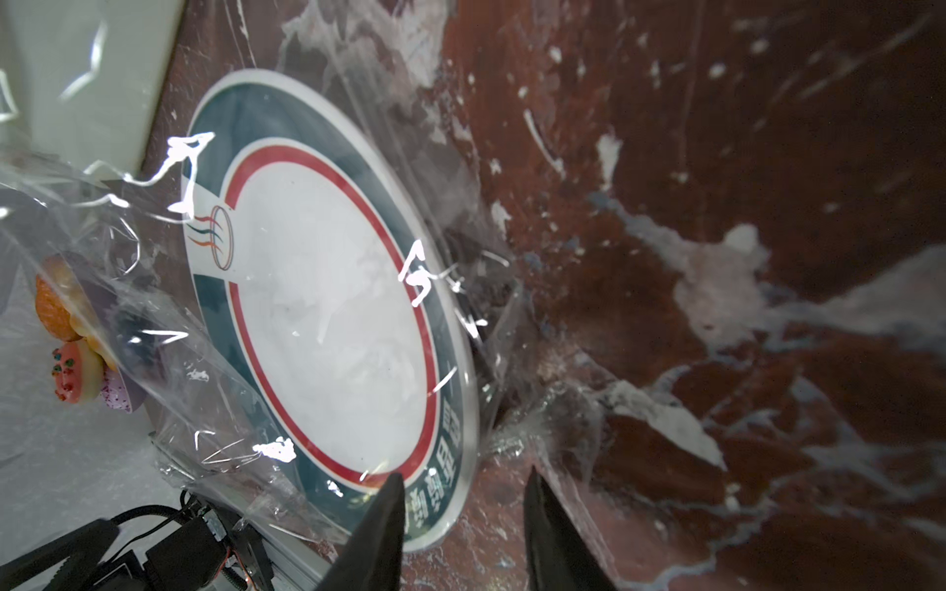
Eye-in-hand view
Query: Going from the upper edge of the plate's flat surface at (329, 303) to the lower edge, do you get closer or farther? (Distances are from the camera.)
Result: farther
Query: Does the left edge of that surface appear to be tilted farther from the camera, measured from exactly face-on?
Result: yes
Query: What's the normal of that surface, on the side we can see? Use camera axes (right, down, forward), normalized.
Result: x=-0.52, y=0.28, z=-0.81
